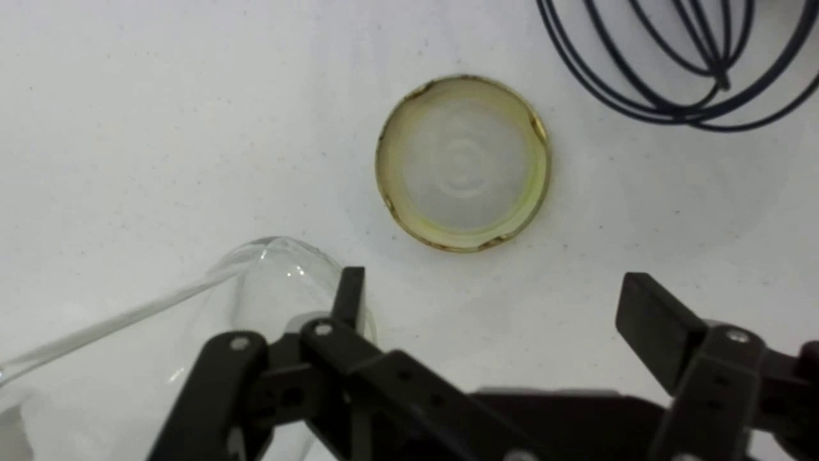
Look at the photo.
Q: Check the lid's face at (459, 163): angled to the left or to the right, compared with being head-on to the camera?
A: left
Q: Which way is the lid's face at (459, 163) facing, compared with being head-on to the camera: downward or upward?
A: down
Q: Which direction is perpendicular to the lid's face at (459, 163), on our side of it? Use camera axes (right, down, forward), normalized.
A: (-0.27, 0.28, -0.92)
